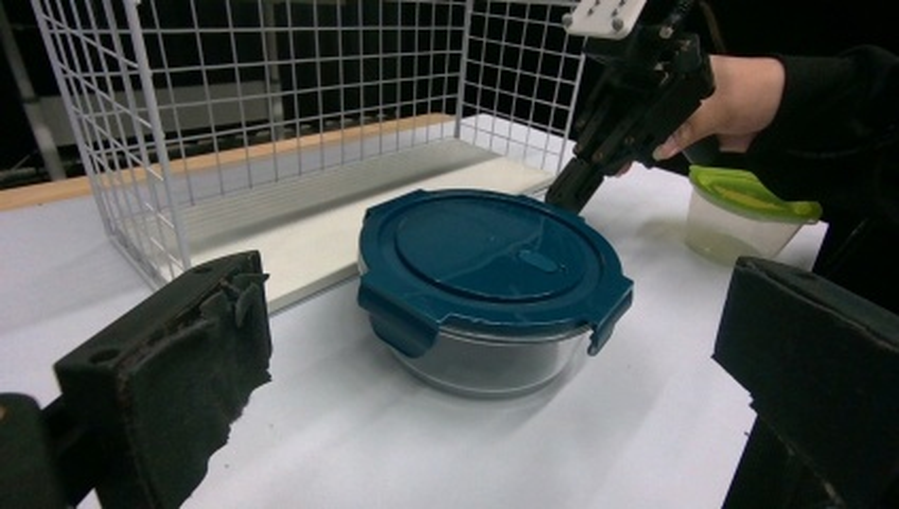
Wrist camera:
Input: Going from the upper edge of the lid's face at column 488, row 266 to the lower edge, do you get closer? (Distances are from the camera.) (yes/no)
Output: Yes.
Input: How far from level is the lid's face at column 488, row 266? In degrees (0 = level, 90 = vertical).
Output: 2 deg.
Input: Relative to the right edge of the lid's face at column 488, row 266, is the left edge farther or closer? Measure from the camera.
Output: Closer.
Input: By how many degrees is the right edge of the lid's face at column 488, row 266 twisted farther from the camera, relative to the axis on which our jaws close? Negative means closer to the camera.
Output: 6
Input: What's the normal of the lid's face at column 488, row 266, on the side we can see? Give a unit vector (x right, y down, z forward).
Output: x=0.10, y=-0.84, z=-0.54
